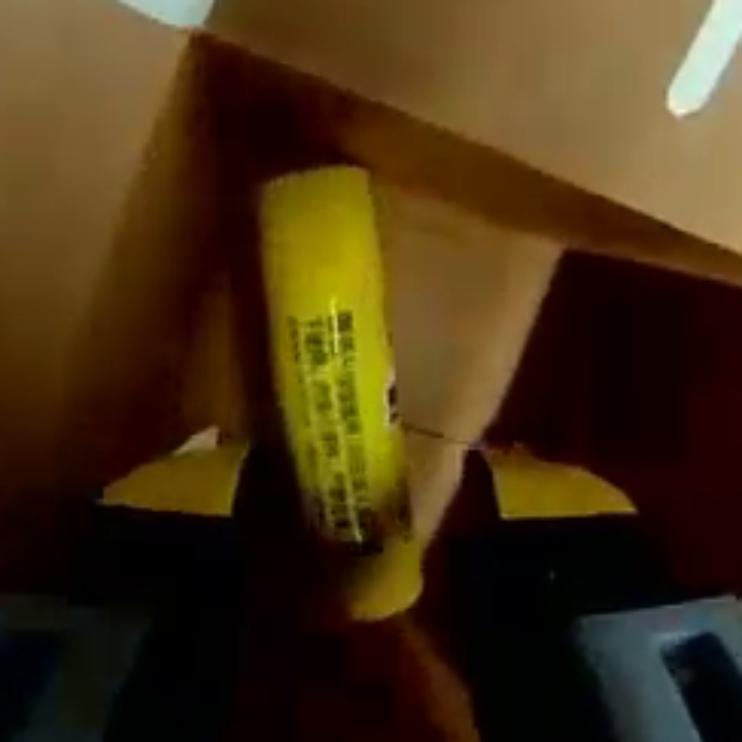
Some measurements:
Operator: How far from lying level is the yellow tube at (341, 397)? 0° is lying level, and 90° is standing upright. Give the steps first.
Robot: Ends: lower (379, 620); upper (308, 169)
Axis, upper to lower (right, down, forward): [0.14, 0.96, 0.26]
Up: [0.07, 0.24, -0.97]
Result: 1°.
